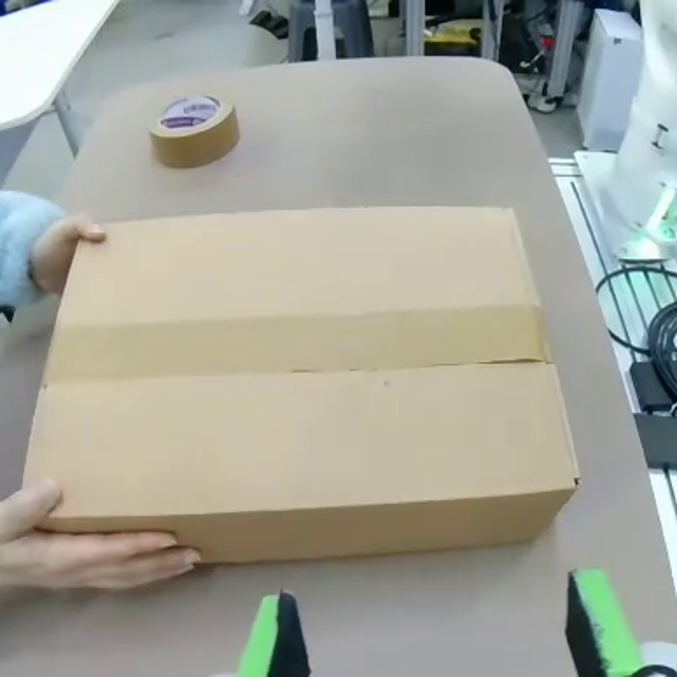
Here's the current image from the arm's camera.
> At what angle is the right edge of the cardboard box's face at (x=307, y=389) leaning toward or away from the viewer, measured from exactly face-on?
Toward the viewer by 5°.
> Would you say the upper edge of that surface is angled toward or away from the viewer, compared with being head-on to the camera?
Away from the viewer.
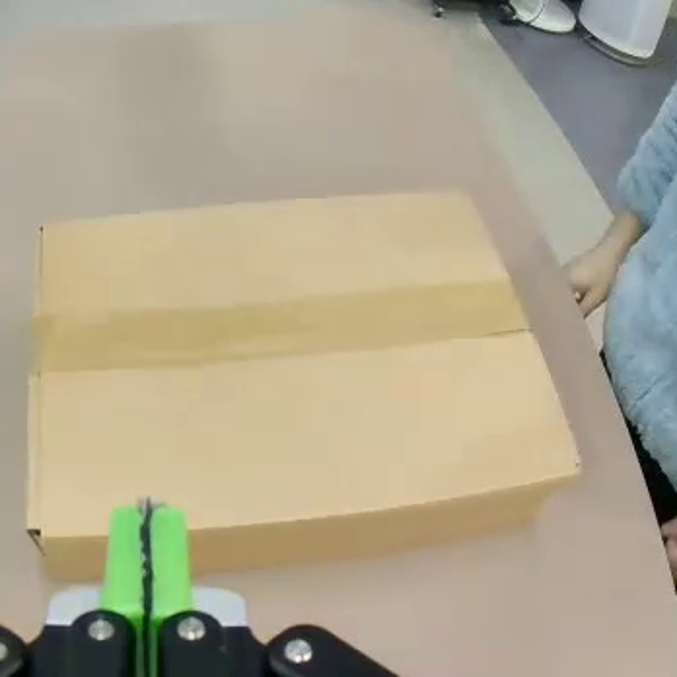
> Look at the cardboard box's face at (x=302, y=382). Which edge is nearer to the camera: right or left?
The left edge.
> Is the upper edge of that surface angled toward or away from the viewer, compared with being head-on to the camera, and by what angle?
Away from the viewer by 31°.
